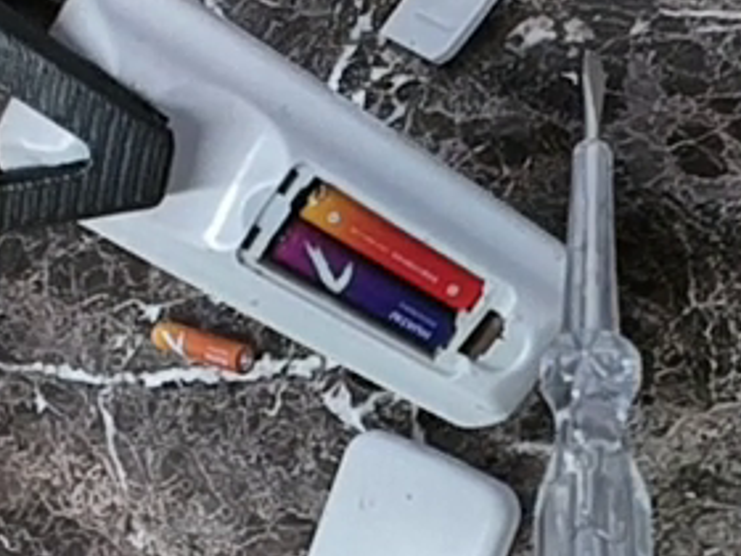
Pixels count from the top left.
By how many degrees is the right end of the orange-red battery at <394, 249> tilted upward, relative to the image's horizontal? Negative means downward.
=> -32
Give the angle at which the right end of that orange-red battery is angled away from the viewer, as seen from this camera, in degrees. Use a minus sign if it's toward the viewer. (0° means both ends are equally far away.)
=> 14
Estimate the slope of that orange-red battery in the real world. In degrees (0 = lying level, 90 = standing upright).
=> 48°
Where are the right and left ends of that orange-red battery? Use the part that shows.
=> <478, 301> and <309, 197>
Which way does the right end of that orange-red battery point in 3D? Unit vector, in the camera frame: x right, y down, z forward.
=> (0.84, 0.50, 0.23)
